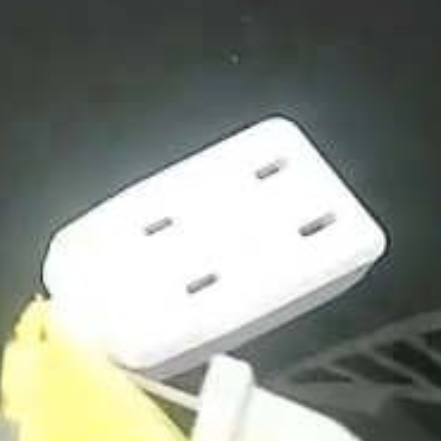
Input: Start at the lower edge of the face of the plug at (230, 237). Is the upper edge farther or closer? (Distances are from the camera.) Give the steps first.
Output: Normal (right, down, forward): x=0.22, y=-0.42, z=-0.88
Result: Farther
